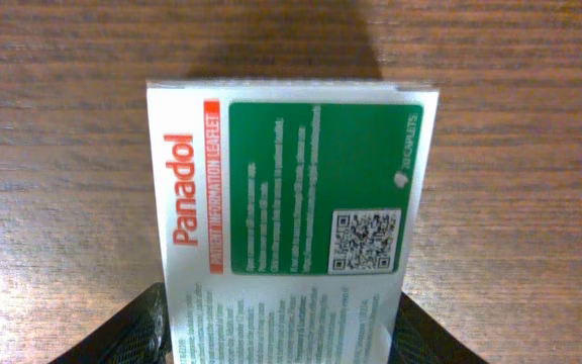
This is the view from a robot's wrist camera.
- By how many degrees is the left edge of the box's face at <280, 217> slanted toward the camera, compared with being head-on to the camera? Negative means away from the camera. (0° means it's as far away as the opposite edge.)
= 4
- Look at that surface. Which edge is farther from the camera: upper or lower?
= Lower.
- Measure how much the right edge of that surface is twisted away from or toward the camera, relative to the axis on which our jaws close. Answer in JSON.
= {"direction": "none", "degrees": 0}
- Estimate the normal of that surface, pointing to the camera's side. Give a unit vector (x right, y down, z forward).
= x=0.09, y=0.35, z=-0.93
